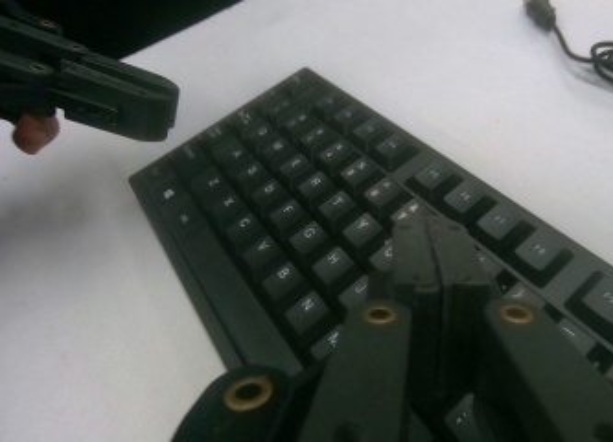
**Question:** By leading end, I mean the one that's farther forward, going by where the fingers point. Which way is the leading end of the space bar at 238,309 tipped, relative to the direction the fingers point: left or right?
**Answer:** left

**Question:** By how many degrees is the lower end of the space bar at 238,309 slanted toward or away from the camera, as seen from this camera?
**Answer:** 40 degrees toward the camera

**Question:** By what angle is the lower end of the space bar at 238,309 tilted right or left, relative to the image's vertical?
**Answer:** 33 degrees right

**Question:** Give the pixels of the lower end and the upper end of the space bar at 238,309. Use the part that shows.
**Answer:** 284,381 and 191,236

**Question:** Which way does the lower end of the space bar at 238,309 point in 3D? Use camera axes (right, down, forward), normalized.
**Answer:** [0.51, 0.54, -0.67]

